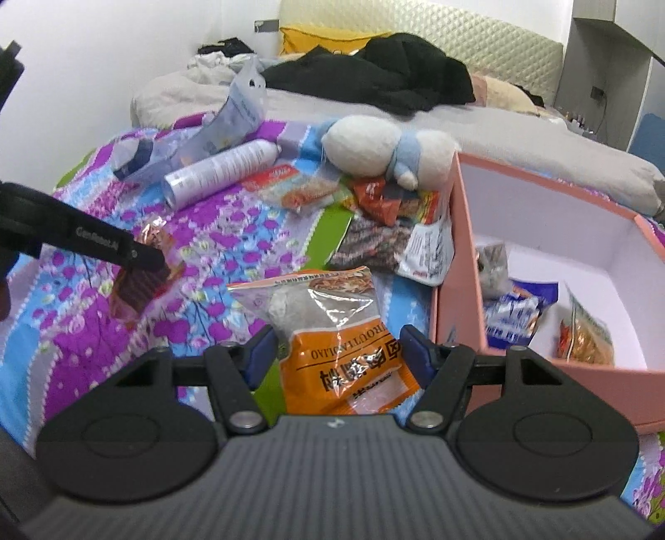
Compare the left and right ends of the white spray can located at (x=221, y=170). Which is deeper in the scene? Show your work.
Ends: left (x=165, y=198); right (x=279, y=146)
Axis, right to left (right, down, forward): (-0.63, 0.53, -0.57)
Result: Right
